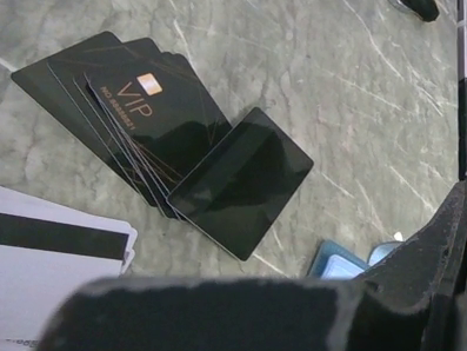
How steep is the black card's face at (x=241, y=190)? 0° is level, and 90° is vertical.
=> 2 deg
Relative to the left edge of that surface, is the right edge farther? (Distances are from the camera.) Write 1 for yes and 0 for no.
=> 1
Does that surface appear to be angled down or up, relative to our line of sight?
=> Up
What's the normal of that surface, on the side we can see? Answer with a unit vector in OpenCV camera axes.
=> x=0.51, y=-0.30, z=-0.81
